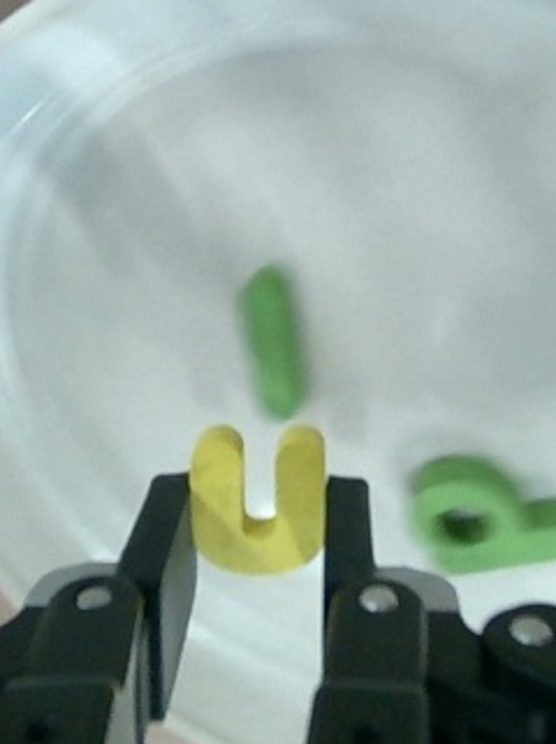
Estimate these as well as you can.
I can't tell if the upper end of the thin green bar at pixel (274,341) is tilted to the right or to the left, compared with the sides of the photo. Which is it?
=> To the left.
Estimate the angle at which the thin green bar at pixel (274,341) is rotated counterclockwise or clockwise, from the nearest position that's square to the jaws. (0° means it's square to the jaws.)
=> Counterclockwise by 8°.
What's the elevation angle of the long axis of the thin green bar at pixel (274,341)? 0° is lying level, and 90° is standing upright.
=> 3°.
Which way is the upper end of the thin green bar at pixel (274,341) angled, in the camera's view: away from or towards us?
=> Towards us.
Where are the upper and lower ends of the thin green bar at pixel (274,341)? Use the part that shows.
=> (259,266) and (288,418)
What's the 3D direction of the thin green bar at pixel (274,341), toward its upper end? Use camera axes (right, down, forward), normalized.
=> [-0.17, -0.85, -0.50]
